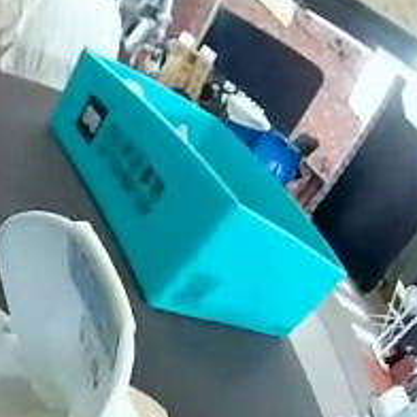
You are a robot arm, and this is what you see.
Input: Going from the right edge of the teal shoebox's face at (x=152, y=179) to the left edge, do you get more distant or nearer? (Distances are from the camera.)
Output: More distant.
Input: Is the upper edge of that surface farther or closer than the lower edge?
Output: Farther.
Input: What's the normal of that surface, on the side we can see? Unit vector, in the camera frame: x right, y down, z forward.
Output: x=-0.60, y=-0.26, z=-0.75
